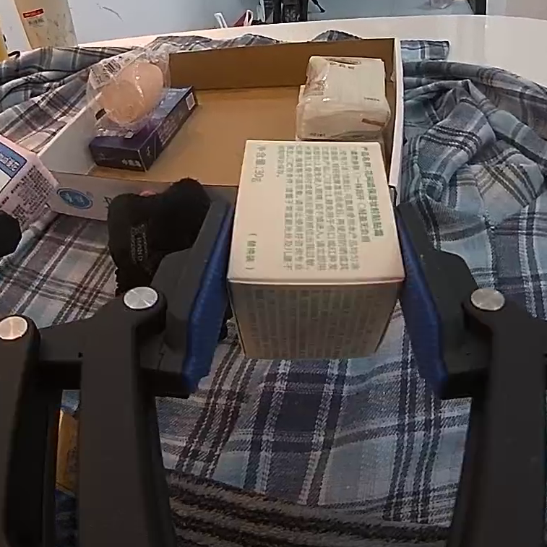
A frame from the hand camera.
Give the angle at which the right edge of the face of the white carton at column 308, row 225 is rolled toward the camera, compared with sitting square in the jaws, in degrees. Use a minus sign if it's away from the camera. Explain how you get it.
Normal (right, down, forward): x=-0.05, y=-0.54, z=-0.84
Line between the fingertips: x=1.00, y=0.02, z=-0.07
Result: 0
